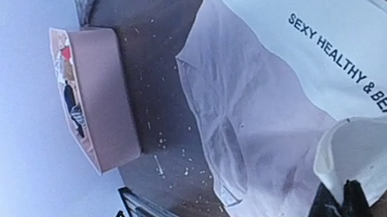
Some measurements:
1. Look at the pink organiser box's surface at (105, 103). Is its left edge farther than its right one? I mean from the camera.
no
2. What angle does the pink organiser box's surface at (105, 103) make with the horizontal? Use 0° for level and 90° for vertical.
84 deg
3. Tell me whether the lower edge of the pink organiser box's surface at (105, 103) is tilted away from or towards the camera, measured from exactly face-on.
away
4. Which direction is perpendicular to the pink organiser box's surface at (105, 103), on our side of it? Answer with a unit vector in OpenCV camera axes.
x=0.57, y=0.15, z=-0.81
